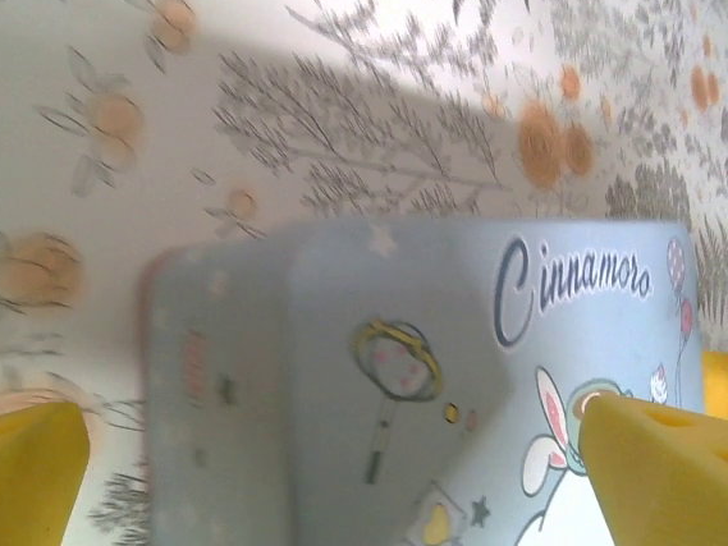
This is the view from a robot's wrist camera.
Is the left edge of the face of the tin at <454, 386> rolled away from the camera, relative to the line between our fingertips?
nope
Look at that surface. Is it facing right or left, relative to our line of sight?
right
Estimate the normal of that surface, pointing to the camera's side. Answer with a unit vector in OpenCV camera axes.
(0.67, 0.00, -0.74)
